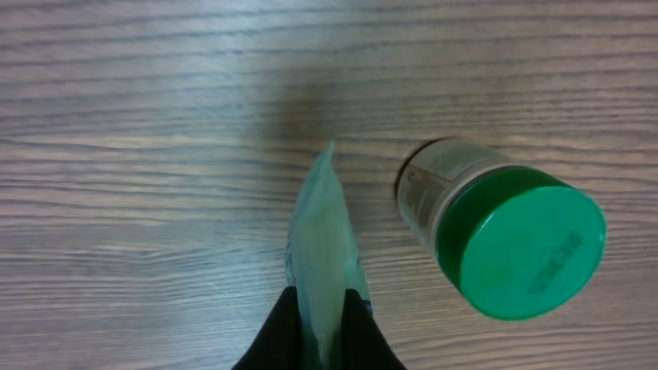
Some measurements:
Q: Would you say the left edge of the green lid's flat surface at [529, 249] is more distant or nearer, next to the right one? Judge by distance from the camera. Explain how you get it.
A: Normal (right, down, forward): (0.13, 0.33, -0.93)
Result: Nearer
